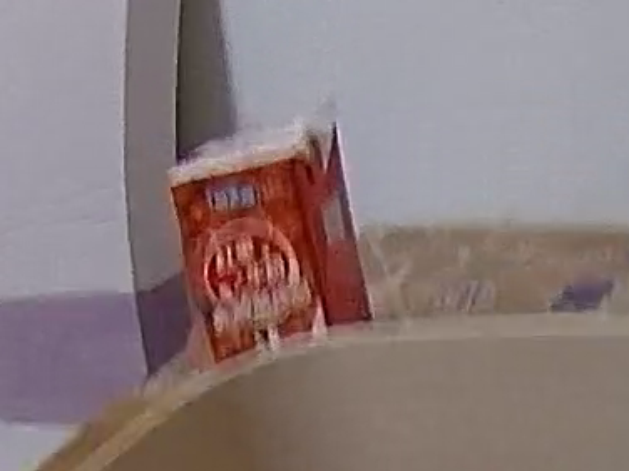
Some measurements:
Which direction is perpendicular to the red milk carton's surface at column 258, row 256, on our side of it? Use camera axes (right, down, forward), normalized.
(-0.39, 0.38, -0.84)
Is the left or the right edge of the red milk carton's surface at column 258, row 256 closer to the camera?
Right
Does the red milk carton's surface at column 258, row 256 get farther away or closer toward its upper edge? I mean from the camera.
Closer
